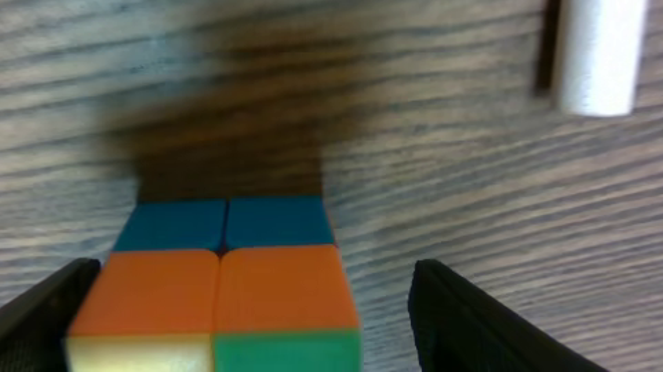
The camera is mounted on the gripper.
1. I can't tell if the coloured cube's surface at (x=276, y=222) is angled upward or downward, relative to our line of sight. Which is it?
upward
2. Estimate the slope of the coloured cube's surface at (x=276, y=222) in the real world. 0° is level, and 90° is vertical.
83 degrees
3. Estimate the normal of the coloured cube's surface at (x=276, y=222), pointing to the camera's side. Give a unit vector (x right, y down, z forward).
(0.01, -0.95, -0.30)
